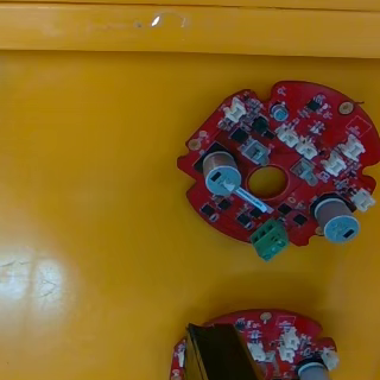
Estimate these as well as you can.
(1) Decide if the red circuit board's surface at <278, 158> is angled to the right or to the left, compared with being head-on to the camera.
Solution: right
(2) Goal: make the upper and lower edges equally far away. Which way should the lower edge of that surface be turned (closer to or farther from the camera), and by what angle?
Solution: turn it 31 degrees closer to the camera
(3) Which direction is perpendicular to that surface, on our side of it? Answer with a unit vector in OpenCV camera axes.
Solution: x=0.09, y=0.56, z=-0.82
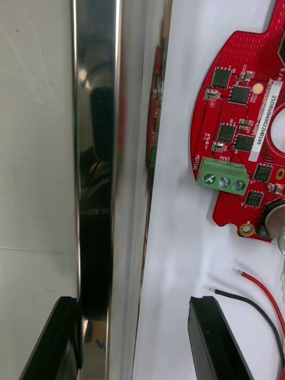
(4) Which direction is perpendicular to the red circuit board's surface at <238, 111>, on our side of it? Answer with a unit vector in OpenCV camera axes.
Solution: x=-0.13, y=0.30, z=-0.95
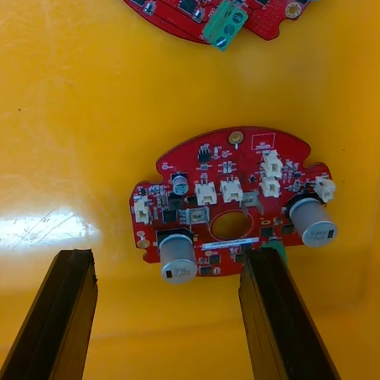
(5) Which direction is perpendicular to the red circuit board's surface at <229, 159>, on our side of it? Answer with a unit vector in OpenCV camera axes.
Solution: x=0.15, y=0.66, z=-0.74
